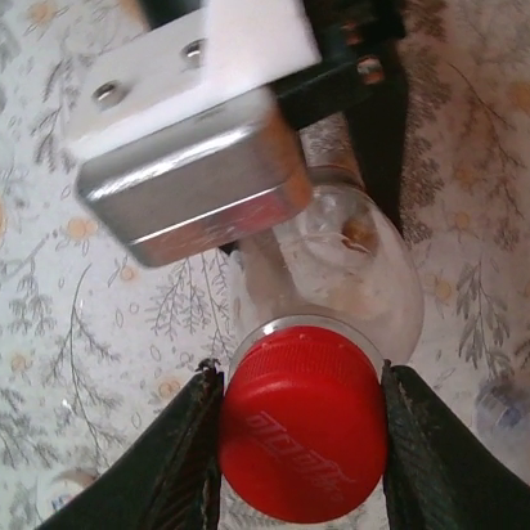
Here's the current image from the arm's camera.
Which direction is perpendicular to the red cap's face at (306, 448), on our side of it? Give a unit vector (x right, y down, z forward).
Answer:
x=-0.15, y=0.30, z=-0.94
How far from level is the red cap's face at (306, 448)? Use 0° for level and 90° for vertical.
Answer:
16 degrees
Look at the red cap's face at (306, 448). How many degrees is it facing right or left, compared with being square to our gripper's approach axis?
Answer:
6 degrees left
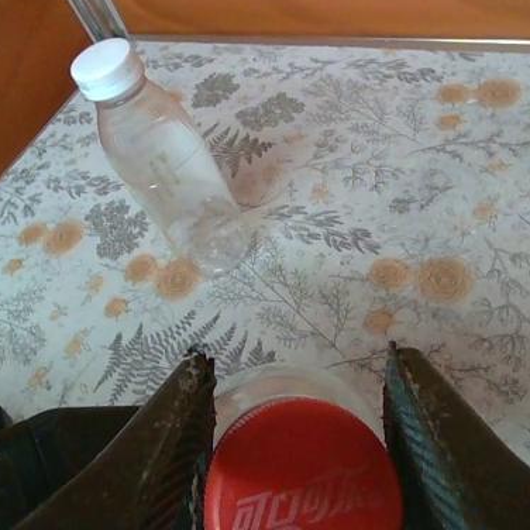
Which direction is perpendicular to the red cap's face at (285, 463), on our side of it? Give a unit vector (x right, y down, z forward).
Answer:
x=-0.07, y=-0.29, z=-0.96
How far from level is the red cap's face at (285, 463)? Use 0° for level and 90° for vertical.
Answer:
22 degrees
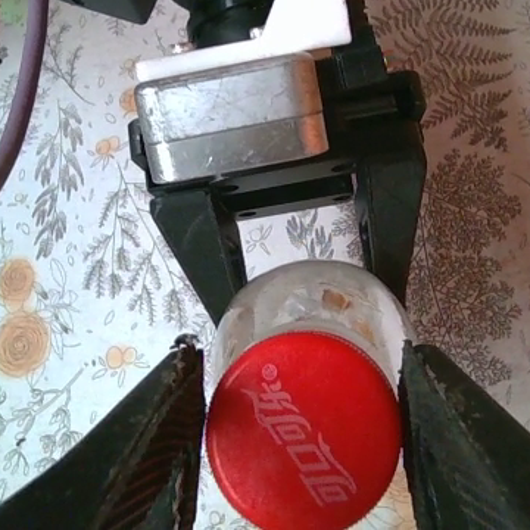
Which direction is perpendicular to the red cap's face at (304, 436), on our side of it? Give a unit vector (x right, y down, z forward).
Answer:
x=-0.09, y=-0.06, z=-0.99
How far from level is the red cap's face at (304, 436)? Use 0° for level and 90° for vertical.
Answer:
9 degrees
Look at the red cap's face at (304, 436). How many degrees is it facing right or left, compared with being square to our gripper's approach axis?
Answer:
2 degrees left
